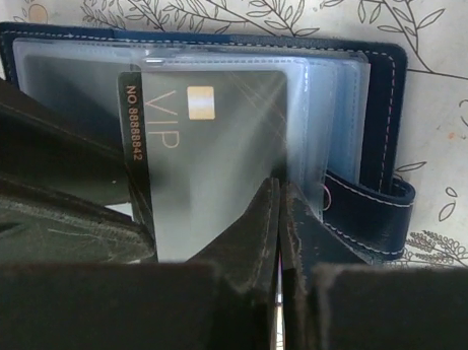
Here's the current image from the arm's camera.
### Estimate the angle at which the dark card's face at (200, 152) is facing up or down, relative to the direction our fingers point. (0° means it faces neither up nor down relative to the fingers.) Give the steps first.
Normal (right, down, forward): x=-0.11, y=0.40, z=-0.91
Fingers: x=0.07, y=-0.82, z=0.57
Result: up by 31 deg

